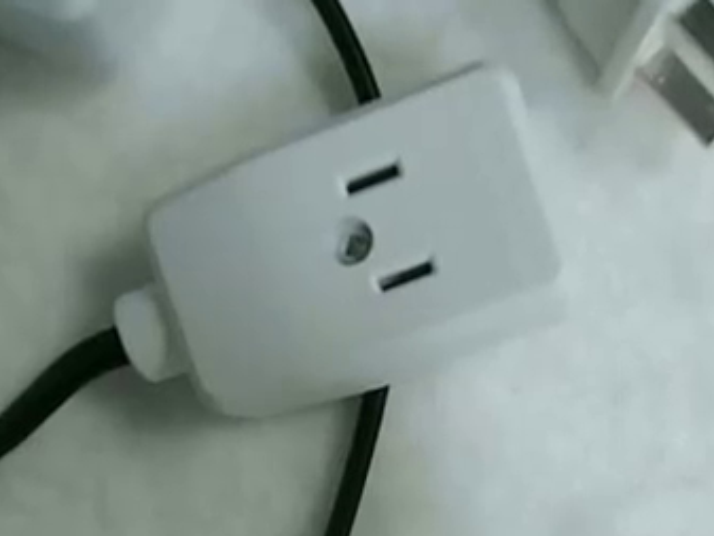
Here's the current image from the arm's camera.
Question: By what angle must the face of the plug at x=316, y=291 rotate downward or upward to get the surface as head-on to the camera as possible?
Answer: Turn it 9 degrees downward

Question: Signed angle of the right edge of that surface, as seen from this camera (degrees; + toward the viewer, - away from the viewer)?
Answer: 15

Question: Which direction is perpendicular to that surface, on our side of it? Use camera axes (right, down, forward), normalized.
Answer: x=-0.22, y=-0.17, z=-0.96

